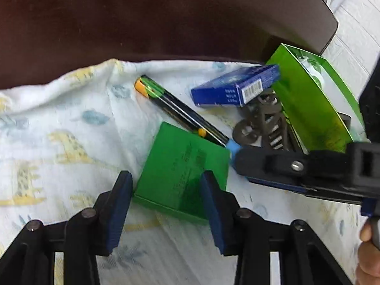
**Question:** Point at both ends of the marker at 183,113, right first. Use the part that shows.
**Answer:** 229,148 and 136,80

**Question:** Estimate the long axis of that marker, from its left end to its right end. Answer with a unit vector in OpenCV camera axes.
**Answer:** x=0.80, y=0.60, z=-0.01

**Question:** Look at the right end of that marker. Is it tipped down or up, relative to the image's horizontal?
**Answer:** Down.

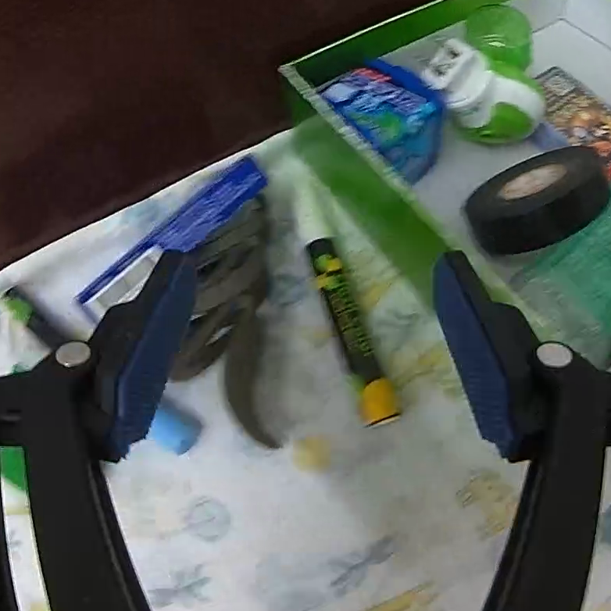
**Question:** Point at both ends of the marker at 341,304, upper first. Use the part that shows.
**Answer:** 298,184 and 385,423

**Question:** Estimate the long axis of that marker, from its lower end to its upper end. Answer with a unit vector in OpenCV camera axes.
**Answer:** x=-0.27, y=-0.87, z=0.41

